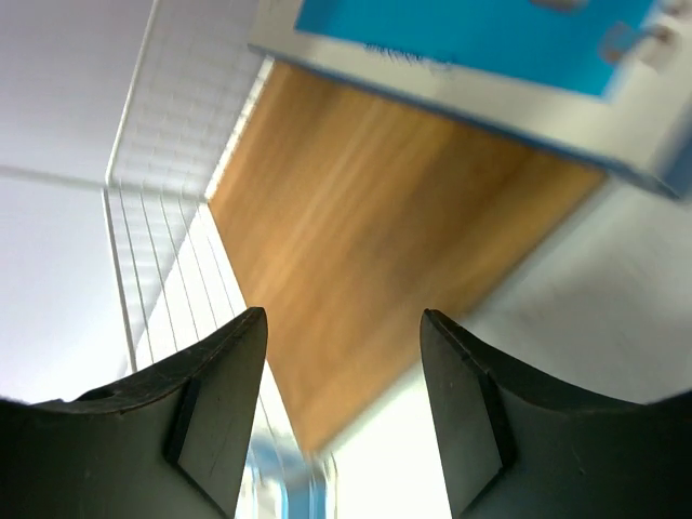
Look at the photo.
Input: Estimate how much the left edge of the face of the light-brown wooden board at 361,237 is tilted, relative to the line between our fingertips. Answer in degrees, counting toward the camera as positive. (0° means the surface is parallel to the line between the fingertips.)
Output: -48
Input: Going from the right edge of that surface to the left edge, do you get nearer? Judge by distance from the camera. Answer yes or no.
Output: no
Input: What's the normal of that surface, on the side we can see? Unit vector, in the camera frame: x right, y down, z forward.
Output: [-0.74, -0.07, -0.67]
